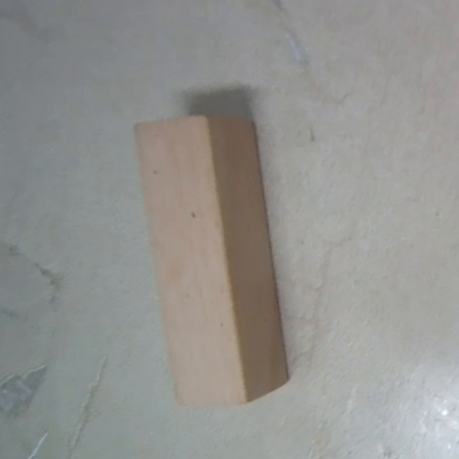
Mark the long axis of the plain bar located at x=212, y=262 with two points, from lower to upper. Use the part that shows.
x=231, y=407 and x=192, y=113
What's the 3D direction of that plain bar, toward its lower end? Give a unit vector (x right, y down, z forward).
(0.10, 0.99, 0.01)
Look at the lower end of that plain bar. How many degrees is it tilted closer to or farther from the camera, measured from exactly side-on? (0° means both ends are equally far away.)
farther by 4 degrees
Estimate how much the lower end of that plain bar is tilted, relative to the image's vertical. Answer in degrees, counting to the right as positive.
8
